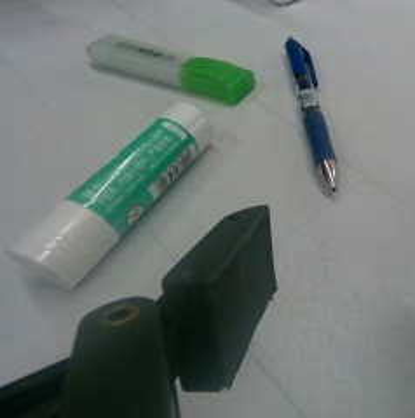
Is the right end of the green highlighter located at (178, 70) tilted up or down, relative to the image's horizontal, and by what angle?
16 deg down
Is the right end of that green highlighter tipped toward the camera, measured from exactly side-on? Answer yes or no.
yes
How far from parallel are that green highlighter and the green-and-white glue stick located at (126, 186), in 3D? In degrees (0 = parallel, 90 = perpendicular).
88 deg
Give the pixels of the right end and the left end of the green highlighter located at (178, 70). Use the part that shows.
(254, 92) and (86, 44)
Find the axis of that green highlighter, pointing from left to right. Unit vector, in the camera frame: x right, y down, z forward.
x=0.76, y=0.32, z=-0.57
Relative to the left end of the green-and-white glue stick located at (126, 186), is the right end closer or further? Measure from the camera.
further
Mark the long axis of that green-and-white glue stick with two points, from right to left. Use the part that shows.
(202, 113) and (34, 273)
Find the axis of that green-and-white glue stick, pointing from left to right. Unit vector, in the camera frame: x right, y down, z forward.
x=0.56, y=-0.73, z=0.40
